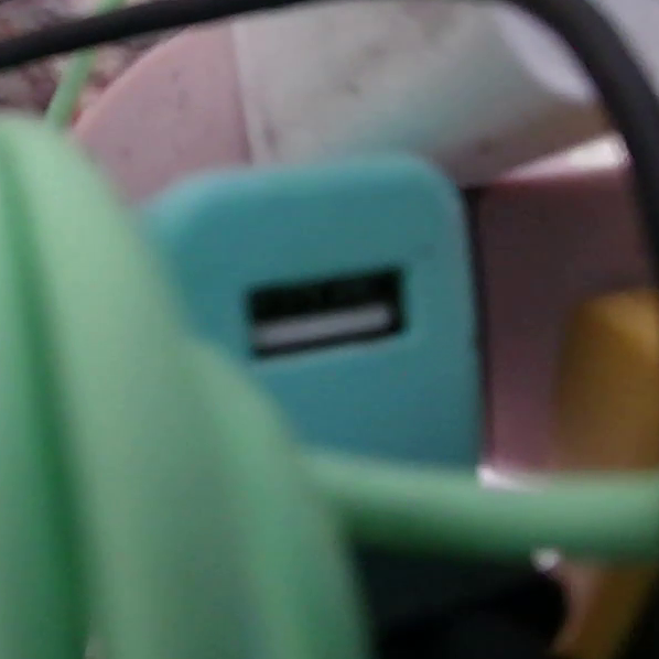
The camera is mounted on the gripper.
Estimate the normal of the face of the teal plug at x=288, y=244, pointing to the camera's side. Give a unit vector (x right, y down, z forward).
x=0.32, y=0.19, z=-0.93
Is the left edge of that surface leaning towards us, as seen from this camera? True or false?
true
